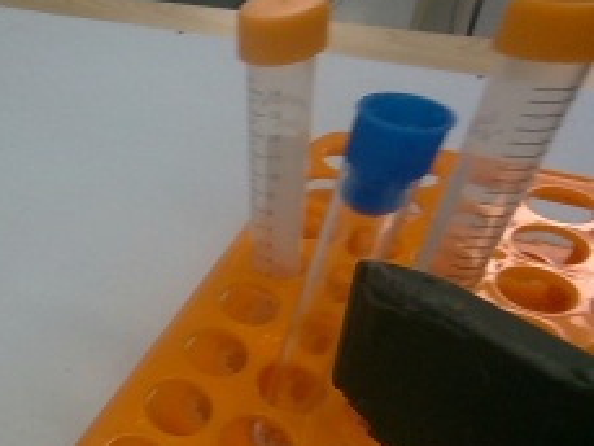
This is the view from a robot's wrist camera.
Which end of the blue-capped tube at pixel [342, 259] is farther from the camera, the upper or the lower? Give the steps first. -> Ends: upper [414, 95]; lower [277, 405]
Axis, lower to upper (right, down, forward): [0.19, -0.69, -0.70]
Result: Lower.
